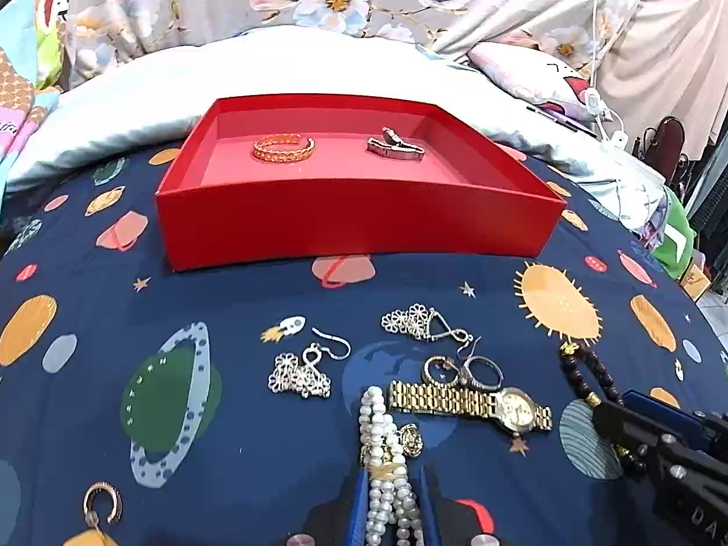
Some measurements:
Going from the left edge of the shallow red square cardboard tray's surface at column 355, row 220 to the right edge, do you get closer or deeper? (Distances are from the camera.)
deeper
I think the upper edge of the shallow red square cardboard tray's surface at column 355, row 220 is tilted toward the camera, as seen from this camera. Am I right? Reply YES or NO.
YES
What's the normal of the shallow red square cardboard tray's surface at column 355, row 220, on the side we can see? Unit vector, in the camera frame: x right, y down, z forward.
(0.22, 0.66, -0.72)
